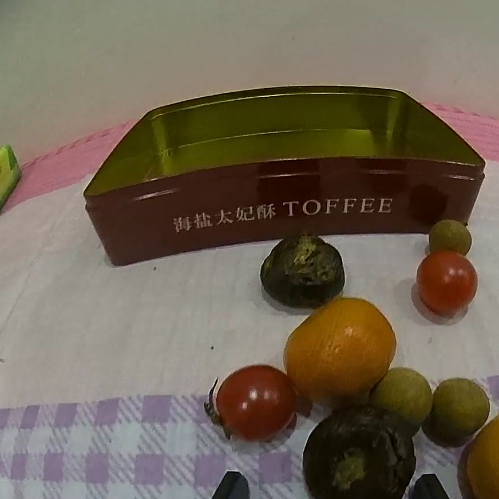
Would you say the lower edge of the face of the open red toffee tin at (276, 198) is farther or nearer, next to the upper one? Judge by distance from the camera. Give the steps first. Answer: Normal (right, down, forward): [0.01, 0.60, -0.80]
Result: farther
